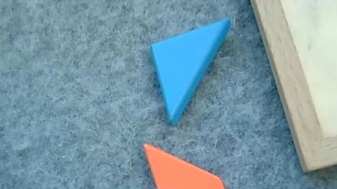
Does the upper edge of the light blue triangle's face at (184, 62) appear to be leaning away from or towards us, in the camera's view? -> Away from us
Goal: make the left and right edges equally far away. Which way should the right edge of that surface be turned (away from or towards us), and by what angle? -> Turn it 11 degrees away from us
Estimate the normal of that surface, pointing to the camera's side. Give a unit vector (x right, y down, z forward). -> [-0.22, -0.30, -0.93]
